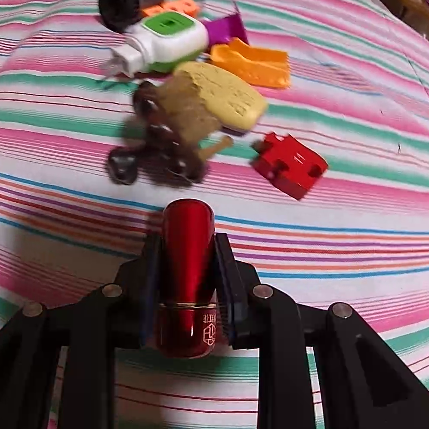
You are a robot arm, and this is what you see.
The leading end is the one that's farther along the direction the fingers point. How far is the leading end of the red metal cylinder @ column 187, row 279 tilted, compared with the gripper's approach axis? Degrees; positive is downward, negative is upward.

-47

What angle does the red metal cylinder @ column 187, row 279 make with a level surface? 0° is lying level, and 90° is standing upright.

1°.

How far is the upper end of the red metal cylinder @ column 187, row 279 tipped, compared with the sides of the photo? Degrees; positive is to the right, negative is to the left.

1

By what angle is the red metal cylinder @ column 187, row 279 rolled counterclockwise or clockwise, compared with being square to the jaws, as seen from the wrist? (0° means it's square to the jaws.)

CW by 1°.

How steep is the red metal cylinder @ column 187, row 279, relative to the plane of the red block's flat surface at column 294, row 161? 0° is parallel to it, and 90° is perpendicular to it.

2°.

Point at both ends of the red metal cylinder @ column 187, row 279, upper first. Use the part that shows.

column 188, row 199 and column 185, row 357

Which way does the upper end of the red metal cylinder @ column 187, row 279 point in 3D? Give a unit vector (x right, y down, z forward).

[-0.03, -0.95, 0.32]

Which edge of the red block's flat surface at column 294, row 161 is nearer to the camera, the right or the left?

Left.

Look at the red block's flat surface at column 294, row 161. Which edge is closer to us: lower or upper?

Lower.

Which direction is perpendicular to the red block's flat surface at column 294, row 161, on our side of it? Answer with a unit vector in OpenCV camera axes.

[0.13, -0.36, -0.92]

